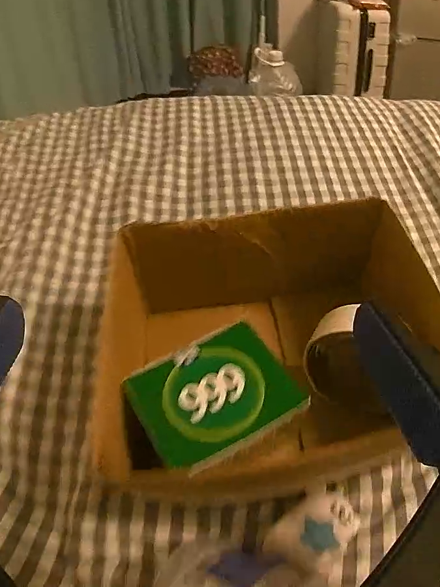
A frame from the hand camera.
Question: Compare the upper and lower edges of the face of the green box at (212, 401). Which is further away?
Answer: Upper.

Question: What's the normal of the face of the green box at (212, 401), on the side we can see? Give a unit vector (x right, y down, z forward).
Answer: x=-0.07, y=-0.56, z=-0.83

